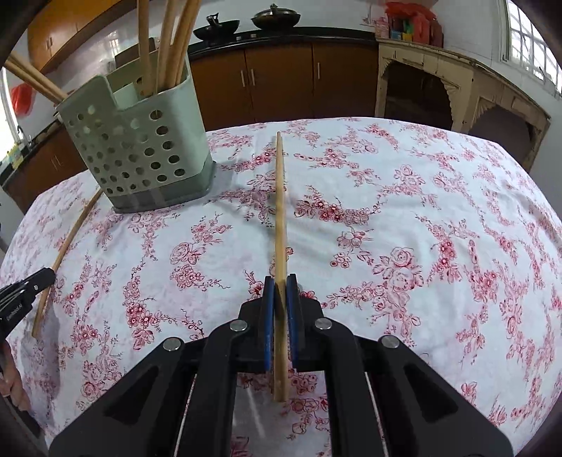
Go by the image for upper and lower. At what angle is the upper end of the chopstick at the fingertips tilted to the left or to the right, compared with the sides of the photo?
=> 0°
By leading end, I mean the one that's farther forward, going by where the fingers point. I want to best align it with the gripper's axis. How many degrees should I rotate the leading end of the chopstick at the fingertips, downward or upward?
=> turn it 36° down
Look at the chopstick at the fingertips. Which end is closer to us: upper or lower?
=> lower
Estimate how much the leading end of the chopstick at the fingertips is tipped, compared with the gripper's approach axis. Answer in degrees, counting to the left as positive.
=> 0
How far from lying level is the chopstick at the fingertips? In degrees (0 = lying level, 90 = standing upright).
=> 1°
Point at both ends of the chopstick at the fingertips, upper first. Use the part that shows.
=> (279,131) and (281,401)
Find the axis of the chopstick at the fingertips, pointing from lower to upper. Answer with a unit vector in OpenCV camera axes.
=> (-0.01, -0.78, 0.63)
